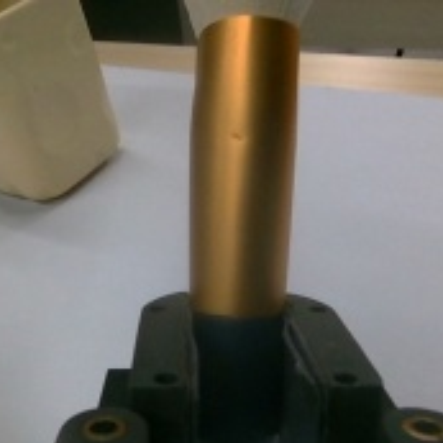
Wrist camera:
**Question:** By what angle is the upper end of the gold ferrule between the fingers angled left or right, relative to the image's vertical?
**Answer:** 2° right

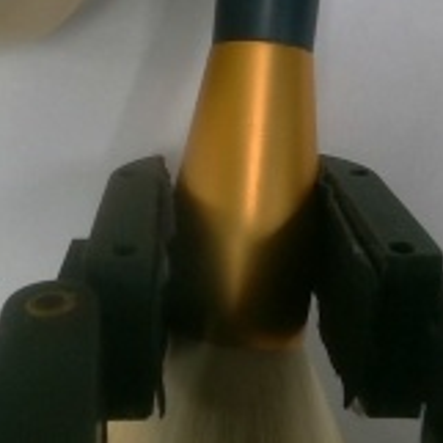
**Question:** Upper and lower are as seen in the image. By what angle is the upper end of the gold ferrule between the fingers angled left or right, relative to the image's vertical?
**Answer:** 3° right

